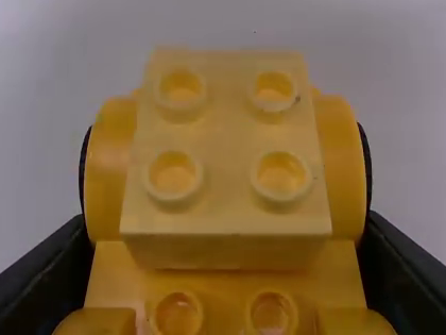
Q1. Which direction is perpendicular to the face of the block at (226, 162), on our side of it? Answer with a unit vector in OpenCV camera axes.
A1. (-0.04, -0.44, -0.90)

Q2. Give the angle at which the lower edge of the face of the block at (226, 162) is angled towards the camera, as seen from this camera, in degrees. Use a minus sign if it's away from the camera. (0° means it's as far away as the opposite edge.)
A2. 27

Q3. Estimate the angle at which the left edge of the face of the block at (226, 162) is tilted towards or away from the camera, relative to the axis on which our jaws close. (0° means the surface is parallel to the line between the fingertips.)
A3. 1° away

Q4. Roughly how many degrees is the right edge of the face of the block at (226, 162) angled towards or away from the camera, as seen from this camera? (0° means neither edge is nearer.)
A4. 2° towards

